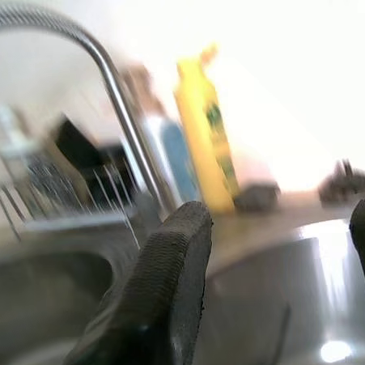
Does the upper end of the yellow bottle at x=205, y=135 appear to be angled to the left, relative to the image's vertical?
yes
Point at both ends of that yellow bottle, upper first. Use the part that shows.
x=183, y=52 and x=226, y=211
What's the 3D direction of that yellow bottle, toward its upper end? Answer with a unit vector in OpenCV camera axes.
x=-0.28, y=-0.94, z=-0.21
